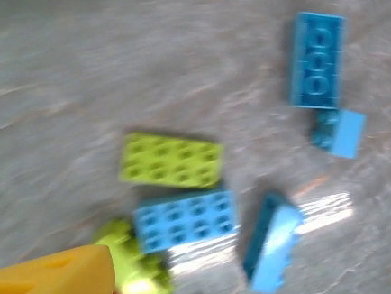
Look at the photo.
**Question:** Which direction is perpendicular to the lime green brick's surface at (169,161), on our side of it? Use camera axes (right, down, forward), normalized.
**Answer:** x=0.07, y=0.13, z=-0.99

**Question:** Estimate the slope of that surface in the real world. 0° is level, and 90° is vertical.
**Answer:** 2°

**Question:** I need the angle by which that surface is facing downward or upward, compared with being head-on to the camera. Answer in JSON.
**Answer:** {"direction": "down", "degrees": 10}

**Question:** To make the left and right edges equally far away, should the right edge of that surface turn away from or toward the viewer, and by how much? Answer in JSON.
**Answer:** {"turn": "none", "degrees": 0}

